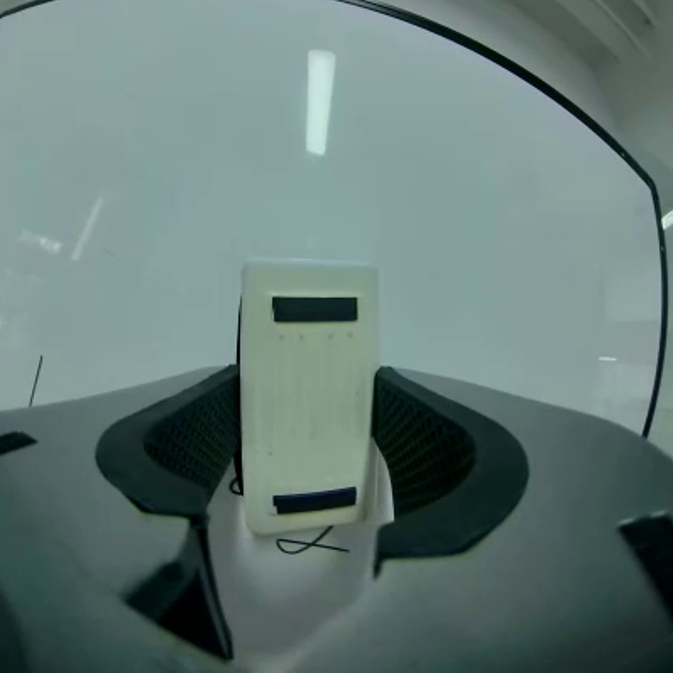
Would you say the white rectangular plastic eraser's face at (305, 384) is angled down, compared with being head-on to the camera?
Yes.
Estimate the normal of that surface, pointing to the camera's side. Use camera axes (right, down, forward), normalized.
x=0.22, y=0.12, z=-0.97
